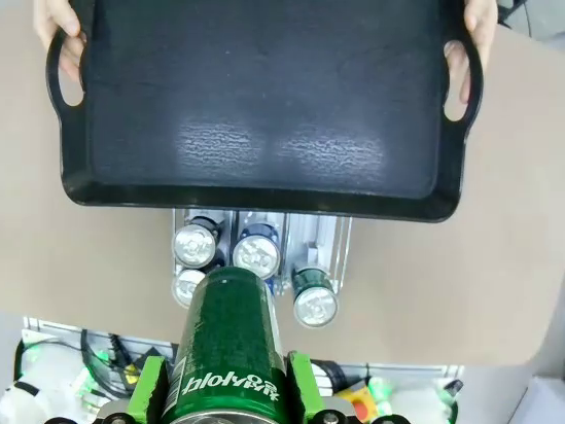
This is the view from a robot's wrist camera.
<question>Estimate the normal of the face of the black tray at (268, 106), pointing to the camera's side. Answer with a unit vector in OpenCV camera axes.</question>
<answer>[0.02, 0.19, -0.98]</answer>
